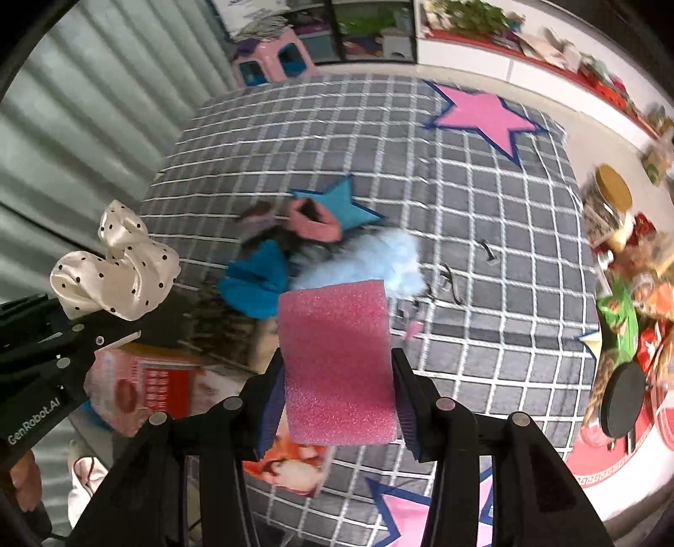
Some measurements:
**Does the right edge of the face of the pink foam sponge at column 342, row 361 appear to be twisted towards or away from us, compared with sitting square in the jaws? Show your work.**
Normal (right, down, forward): x=-0.25, y=-0.22, z=-0.94
Line between the fingertips: x=1.00, y=0.00, z=-0.01
Result: towards

